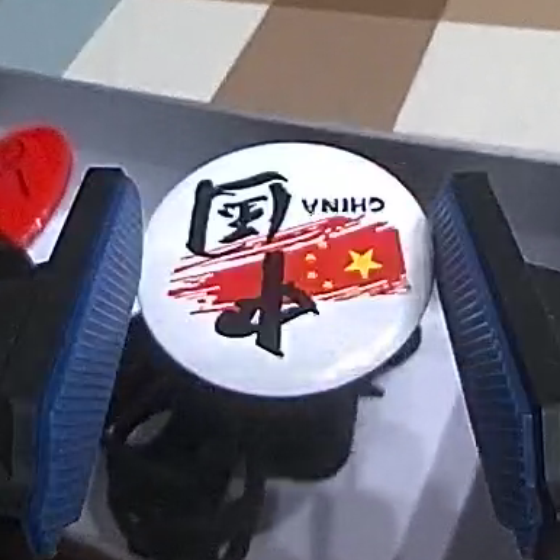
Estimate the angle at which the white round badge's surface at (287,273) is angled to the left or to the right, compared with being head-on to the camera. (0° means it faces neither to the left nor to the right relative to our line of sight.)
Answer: 2° left
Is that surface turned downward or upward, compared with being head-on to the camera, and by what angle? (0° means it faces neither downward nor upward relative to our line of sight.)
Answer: 29° up
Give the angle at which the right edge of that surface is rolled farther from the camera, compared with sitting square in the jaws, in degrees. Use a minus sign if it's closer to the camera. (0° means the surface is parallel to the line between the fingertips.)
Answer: -2
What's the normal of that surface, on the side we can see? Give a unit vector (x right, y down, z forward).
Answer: [-0.04, -0.48, -0.88]
